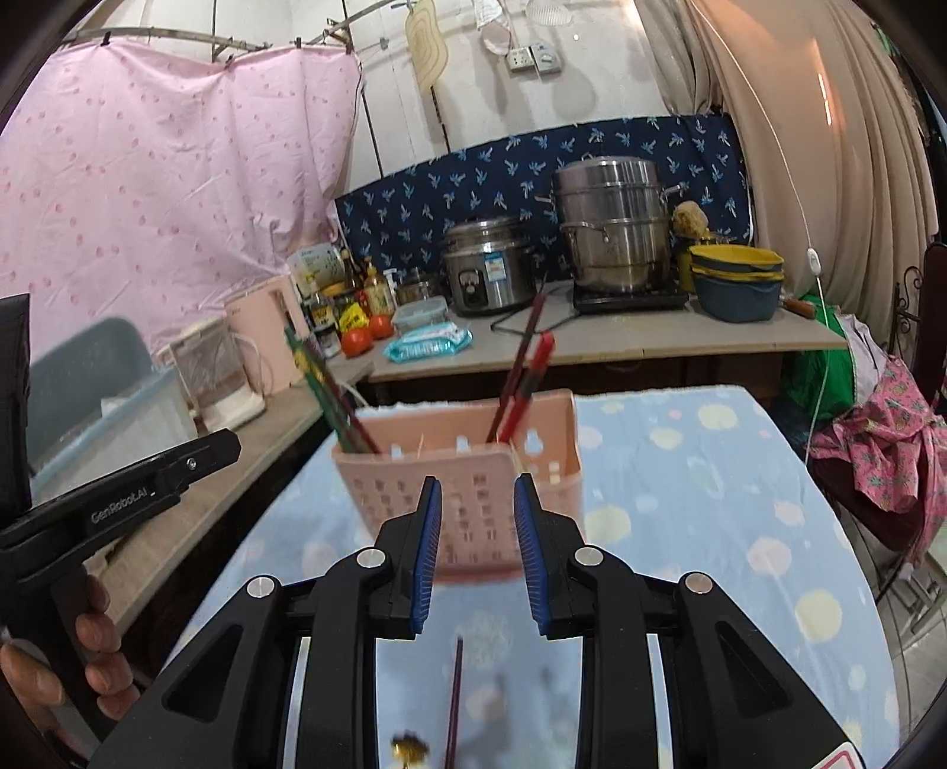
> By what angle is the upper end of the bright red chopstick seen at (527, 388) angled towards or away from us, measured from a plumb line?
Towards by 3 degrees.
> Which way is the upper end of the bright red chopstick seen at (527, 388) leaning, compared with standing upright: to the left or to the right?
Right.
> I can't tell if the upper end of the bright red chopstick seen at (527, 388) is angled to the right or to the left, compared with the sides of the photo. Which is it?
Right.
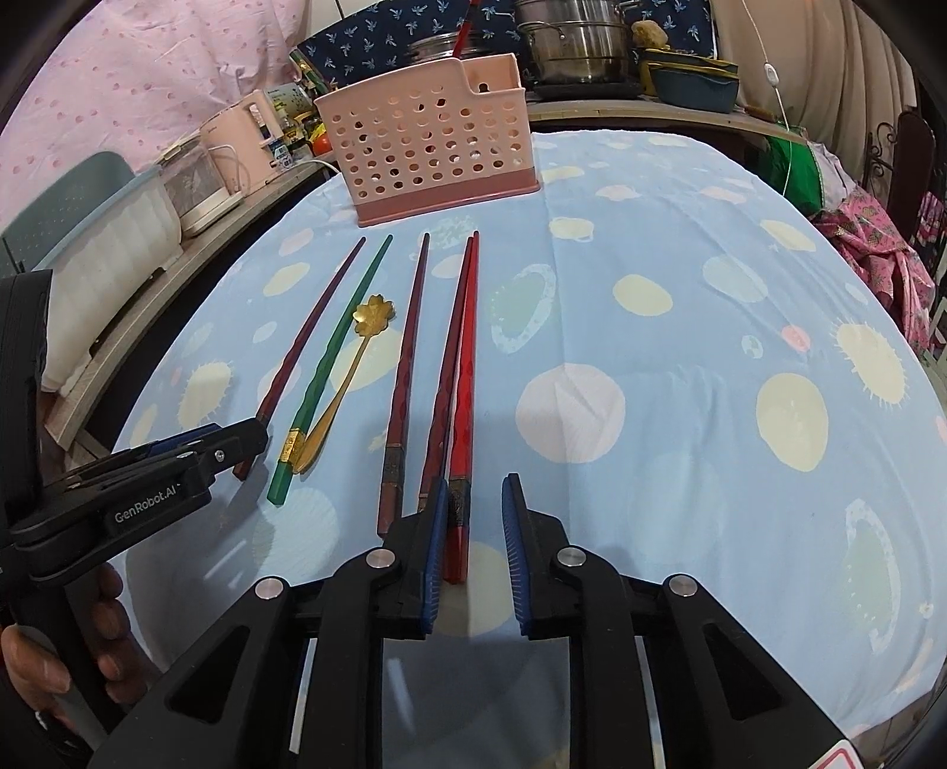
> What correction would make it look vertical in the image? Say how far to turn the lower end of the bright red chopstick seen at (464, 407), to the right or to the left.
Turn it right by 3 degrees.
